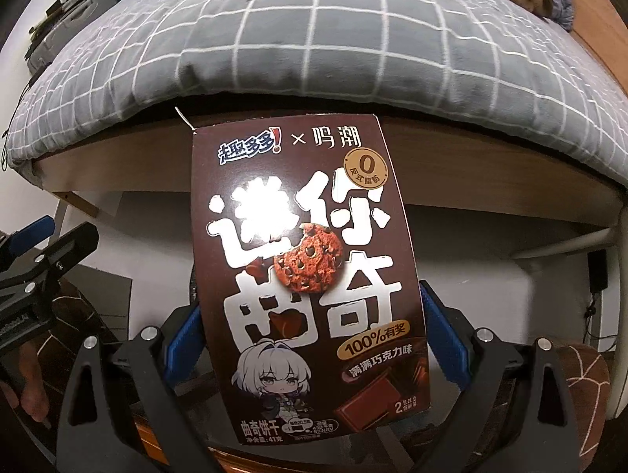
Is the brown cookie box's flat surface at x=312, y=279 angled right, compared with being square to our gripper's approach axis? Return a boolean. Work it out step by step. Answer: Normal (right, down, forward): (0.10, -0.15, -0.98)
Fingers: (0.02, -0.33, 0.94)
Result: True
